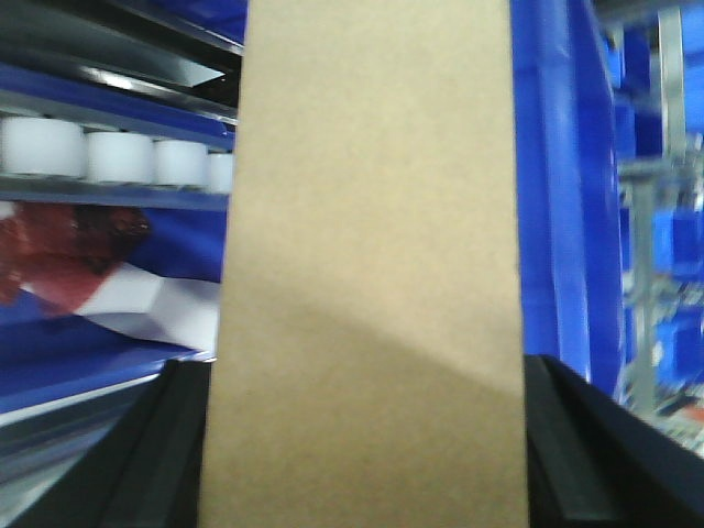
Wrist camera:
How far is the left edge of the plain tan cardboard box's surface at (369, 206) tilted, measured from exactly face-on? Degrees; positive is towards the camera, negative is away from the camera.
-3
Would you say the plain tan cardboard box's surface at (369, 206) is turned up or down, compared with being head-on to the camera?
up
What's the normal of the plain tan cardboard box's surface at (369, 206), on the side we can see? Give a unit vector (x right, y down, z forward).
x=-0.08, y=-0.14, z=-0.99
